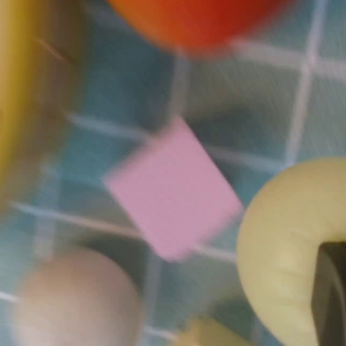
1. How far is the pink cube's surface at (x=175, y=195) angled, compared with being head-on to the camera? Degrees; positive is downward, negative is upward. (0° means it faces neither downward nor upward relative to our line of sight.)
16
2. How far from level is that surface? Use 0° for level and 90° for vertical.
1 degree.
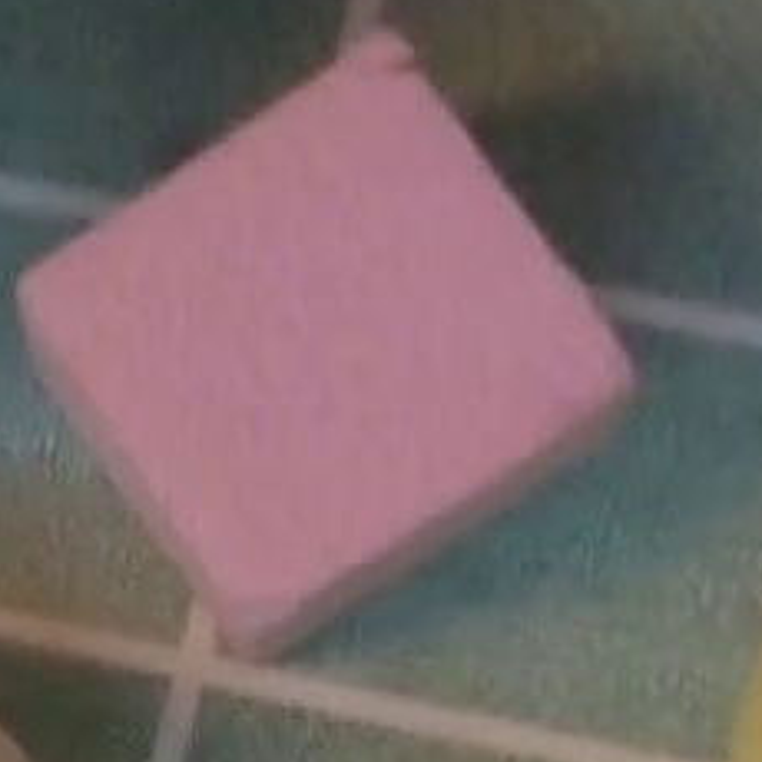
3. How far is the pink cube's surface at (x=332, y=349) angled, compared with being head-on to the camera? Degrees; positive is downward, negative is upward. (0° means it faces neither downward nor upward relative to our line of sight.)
-11
